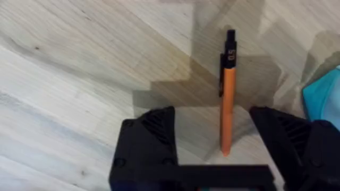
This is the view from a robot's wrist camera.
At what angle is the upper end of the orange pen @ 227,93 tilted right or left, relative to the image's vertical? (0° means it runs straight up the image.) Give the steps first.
Ends: upper 229,29; lower 225,156
Result: 2° right.
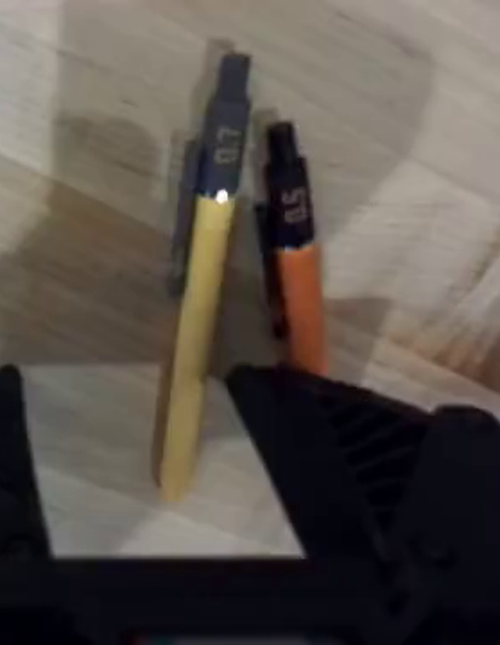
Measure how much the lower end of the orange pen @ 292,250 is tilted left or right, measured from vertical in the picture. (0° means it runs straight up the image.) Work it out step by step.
Ends: lower 307,374; upper 277,122
Result: 7° right.
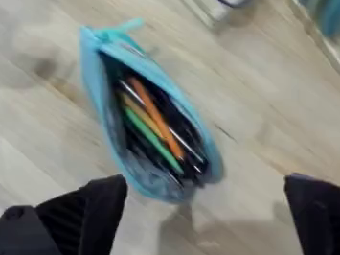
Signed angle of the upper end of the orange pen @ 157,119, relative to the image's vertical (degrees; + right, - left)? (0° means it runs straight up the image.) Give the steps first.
Ends: upper 132,76; lower 181,159
Result: -31
